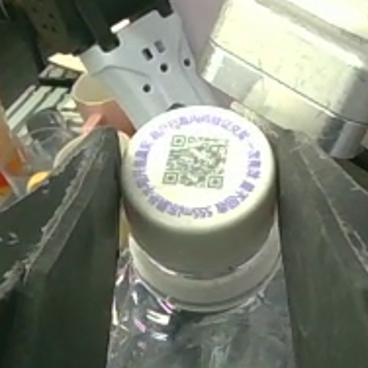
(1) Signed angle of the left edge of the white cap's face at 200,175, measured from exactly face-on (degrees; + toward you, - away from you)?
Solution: -3
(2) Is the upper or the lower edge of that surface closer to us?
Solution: Lower.
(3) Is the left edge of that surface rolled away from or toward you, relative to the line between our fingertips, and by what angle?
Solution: 2 deg away.
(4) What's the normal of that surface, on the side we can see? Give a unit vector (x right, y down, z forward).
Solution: x=-0.06, y=-0.49, z=-0.87
